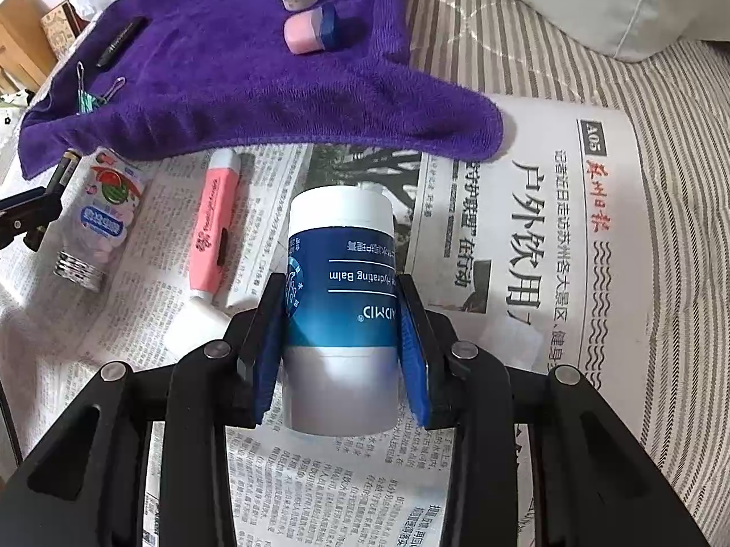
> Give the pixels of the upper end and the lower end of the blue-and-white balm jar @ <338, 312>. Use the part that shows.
<343, 186> and <334, 436>
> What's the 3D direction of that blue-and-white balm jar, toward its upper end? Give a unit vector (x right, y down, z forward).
[0.02, -0.99, 0.15]
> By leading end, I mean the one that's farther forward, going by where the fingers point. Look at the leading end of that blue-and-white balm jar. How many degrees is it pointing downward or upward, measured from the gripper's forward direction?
54 deg upward
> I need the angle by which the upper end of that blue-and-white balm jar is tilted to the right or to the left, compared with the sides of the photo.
2 deg to the right
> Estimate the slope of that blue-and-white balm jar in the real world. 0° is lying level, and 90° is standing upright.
8 deg
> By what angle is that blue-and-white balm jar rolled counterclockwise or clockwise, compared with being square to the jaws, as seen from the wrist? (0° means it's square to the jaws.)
2 deg clockwise
